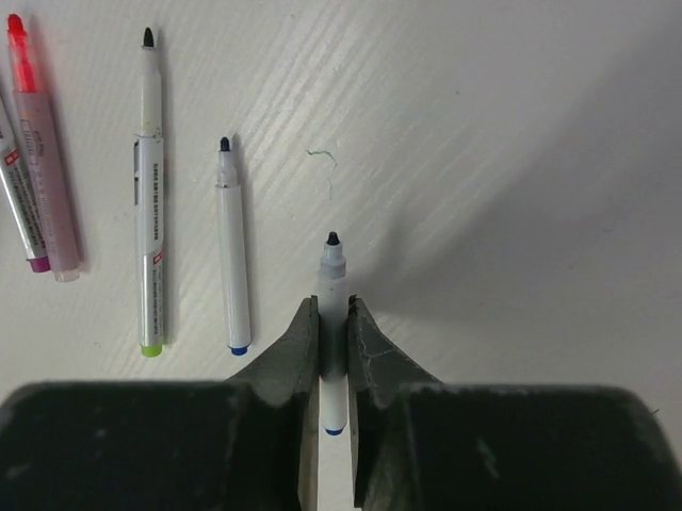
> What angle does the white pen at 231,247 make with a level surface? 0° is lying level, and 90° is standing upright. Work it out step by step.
Ends: lower 239,355; upper 224,137
Axis, upper to lower (right, down, forward): x=-0.03, y=0.93, z=0.37
Up: x=-0.29, y=0.37, z=-0.88
Result: 1 degree.
